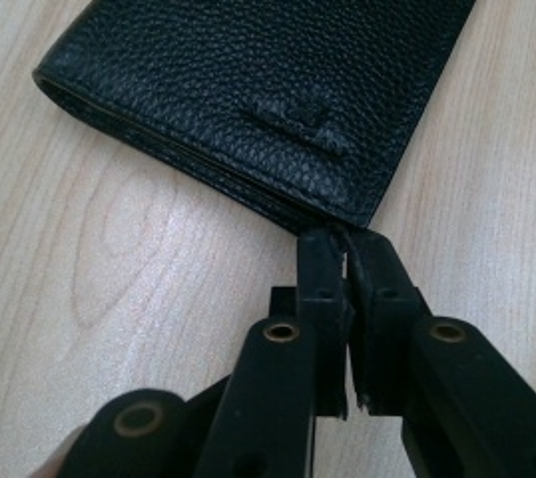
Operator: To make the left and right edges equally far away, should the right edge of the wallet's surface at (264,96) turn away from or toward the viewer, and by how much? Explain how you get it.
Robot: Normal (right, down, forward): x=0.10, y=-0.23, z=-0.97
Result: Turn it toward the viewer by 7 degrees
